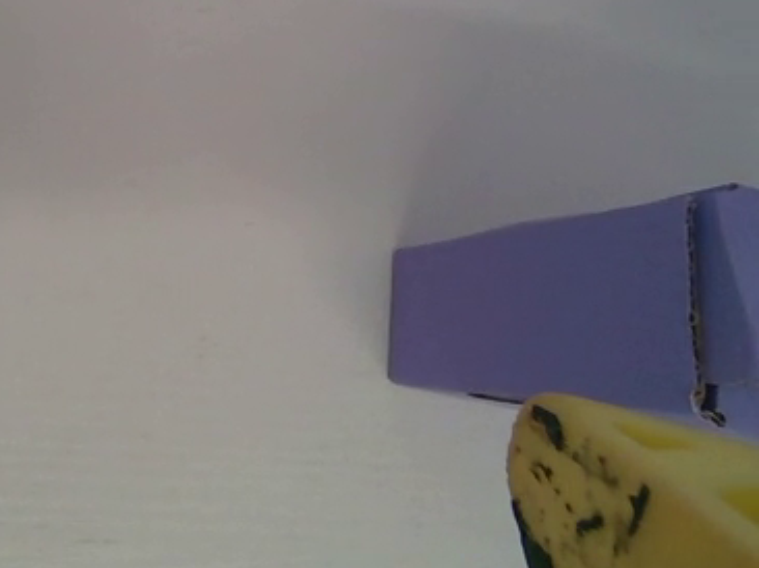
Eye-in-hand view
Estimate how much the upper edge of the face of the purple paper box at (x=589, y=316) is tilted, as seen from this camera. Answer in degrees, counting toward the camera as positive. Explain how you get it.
Normal (right, down, forward): [-0.83, -0.11, -0.54]
Result: -7
